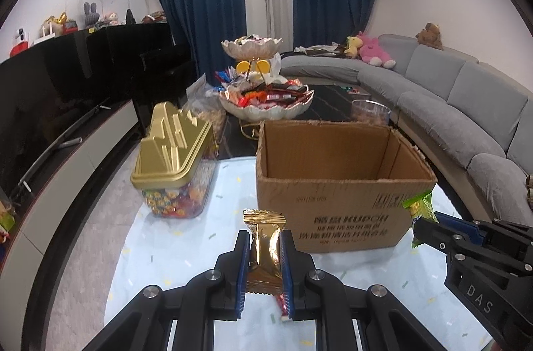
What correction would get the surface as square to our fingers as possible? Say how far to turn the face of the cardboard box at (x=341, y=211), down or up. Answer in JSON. {"turn": "up", "degrees": 27}
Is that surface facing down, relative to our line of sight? Yes
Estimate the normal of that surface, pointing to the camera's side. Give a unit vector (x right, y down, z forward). [-0.05, 0.64, -0.77]
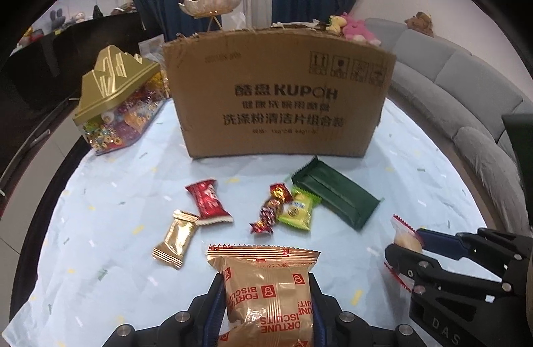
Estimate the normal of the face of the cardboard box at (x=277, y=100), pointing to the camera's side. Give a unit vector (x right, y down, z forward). [0.03, 0.70, -0.71]
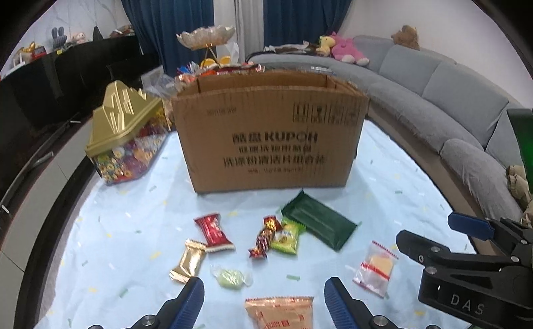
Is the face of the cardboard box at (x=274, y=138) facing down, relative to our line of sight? Yes
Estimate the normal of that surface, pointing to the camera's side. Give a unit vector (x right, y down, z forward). [0.06, 0.58, -0.81]
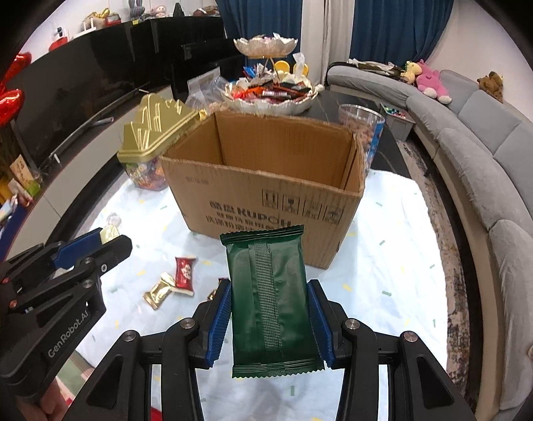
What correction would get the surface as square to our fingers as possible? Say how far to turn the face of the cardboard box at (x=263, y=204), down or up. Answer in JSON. {"turn": "up", "degrees": 39}
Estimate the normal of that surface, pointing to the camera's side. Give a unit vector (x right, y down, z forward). [-0.33, 0.71, -0.62]
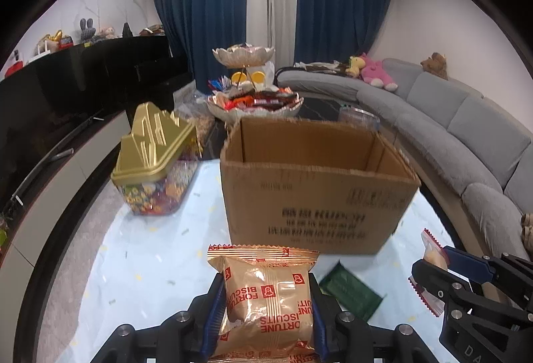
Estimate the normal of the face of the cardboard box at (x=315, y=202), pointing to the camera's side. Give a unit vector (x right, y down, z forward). [-0.06, 0.60, -0.80]
